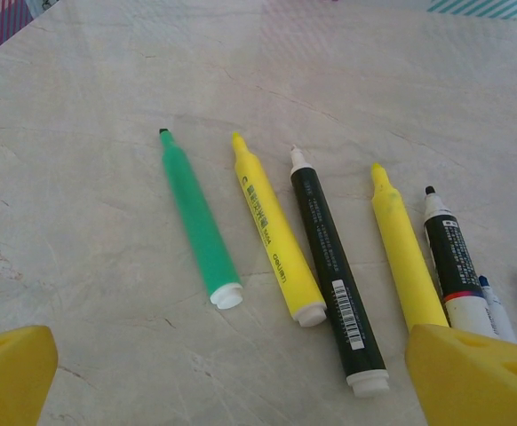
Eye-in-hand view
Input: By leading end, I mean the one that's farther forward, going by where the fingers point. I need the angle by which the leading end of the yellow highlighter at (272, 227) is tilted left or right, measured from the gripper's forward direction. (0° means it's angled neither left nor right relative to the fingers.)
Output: 16 deg left
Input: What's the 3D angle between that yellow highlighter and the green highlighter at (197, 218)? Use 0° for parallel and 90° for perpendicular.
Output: 5 deg
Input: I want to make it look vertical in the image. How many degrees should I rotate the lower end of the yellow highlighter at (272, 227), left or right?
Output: turn it 23 deg left
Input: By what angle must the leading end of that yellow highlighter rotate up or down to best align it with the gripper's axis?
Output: turn it 27 deg down
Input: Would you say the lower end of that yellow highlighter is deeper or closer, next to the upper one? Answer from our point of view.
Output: closer
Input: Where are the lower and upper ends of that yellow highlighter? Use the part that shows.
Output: (313, 326) and (233, 132)
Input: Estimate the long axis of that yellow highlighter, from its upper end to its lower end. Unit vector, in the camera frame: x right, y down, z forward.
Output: (0.30, 0.77, -0.57)
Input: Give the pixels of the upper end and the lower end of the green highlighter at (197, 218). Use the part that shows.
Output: (162, 129) and (232, 307)
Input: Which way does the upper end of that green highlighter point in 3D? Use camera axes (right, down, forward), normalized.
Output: (-0.39, -0.74, 0.55)
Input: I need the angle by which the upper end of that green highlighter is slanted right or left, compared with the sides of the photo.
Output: 22 deg left
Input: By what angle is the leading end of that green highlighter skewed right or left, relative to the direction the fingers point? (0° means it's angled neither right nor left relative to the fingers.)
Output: 22 deg left
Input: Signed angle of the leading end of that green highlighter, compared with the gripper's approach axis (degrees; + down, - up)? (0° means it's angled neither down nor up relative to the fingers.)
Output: -26
